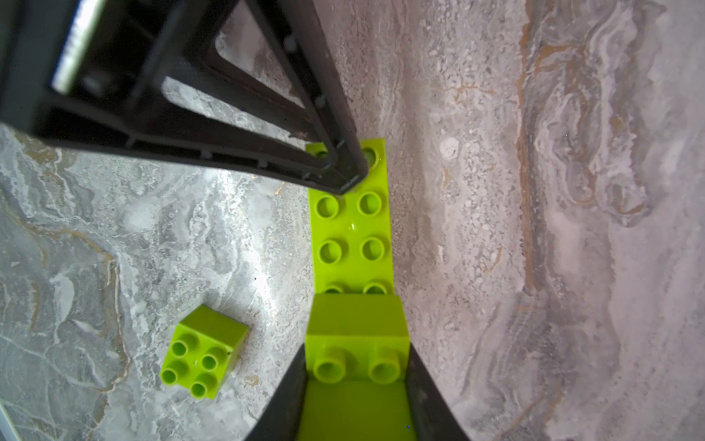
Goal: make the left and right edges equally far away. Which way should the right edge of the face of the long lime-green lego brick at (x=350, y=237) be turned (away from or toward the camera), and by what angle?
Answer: Turn it 2° away from the camera
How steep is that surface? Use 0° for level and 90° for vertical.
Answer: 4°
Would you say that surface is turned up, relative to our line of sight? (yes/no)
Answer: No
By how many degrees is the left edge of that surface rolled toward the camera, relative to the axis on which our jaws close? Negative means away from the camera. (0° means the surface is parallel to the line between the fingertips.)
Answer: -1
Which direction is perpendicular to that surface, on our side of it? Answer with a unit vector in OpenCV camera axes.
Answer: (-0.03, 0.10, -0.99)
